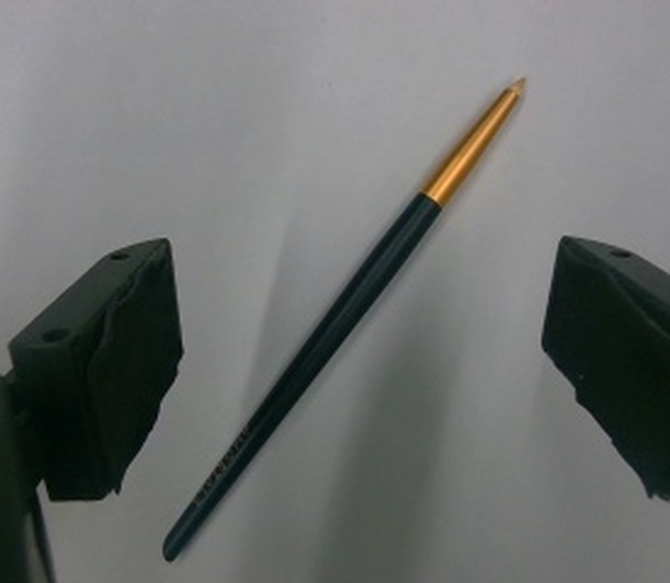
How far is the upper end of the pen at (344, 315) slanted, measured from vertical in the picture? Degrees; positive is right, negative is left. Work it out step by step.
Ends: upper (522, 78); lower (163, 555)
Result: 37
